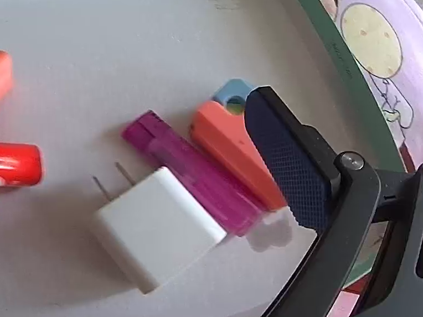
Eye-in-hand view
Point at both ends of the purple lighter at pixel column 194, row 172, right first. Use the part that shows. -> column 255, row 223 and column 134, row 118
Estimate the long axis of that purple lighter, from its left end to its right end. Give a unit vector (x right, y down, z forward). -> [0.75, 0.66, 0.03]
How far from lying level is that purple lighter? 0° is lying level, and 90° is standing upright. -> 1 degree
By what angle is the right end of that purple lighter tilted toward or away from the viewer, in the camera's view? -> away by 1 degree
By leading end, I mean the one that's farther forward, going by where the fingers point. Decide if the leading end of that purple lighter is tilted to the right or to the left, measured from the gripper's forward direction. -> left
